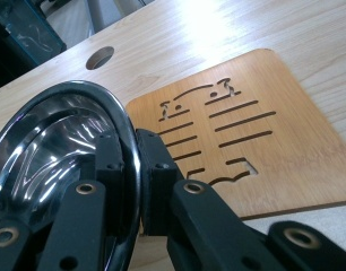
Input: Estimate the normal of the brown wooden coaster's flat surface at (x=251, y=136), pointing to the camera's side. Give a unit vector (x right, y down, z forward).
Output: x=-0.32, y=-0.56, z=-0.76
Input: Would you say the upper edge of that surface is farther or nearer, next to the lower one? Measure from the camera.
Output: farther
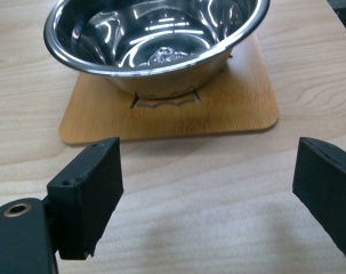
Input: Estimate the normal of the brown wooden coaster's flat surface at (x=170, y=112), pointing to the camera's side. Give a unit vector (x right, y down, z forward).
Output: x=-0.17, y=-0.57, z=-0.81
